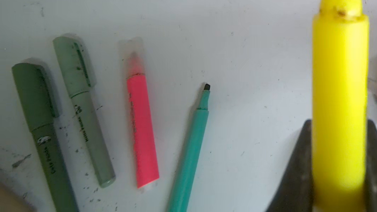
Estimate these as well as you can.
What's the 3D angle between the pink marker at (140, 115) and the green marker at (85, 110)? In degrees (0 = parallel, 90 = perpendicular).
9°
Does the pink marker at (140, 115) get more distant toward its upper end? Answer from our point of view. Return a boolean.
true
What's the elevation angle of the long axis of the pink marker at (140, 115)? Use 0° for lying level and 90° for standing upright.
0°
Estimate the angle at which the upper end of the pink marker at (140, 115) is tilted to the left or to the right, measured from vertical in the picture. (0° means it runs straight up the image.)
left by 8°
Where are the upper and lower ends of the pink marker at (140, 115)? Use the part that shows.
(132, 52) and (149, 183)
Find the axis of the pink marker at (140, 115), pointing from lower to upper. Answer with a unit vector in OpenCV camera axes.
(-0.27, -0.94, 0.19)
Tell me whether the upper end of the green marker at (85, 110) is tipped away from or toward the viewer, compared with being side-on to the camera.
away
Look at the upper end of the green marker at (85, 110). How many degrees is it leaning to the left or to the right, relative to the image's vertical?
left by 16°
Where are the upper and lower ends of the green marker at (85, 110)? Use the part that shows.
(63, 35) and (107, 186)
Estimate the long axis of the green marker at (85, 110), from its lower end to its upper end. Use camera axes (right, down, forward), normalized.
(-0.41, -0.90, 0.14)
